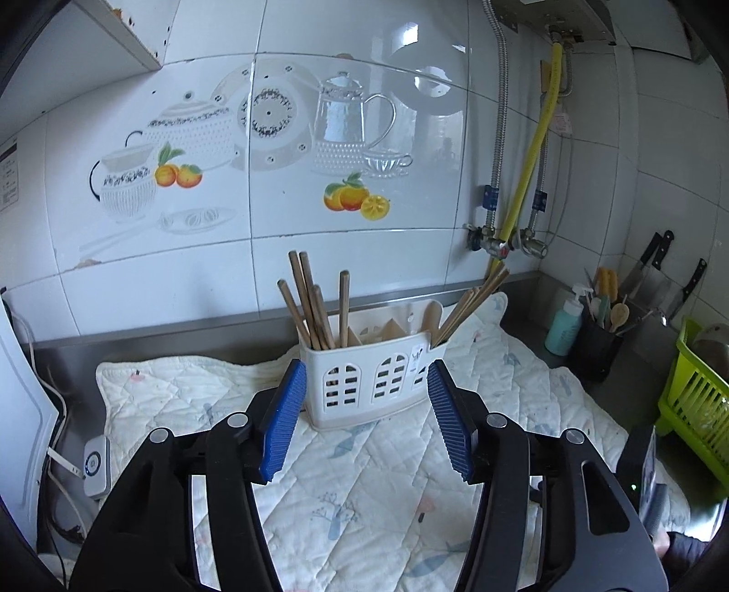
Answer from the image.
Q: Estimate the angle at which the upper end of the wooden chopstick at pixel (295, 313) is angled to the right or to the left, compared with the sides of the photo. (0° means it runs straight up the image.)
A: 24 deg left
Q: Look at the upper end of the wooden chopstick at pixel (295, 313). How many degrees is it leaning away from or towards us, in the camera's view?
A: 51 deg towards
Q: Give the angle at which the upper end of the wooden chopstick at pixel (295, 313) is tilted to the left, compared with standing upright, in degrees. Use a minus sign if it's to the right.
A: 14
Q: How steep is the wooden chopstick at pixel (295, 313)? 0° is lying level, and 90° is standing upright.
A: 66 deg
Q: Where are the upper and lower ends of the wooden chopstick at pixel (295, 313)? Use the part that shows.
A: (280, 279) and (311, 348)
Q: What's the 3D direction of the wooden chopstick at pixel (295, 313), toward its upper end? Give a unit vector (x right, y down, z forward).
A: x=-0.08, y=-0.64, z=-0.76
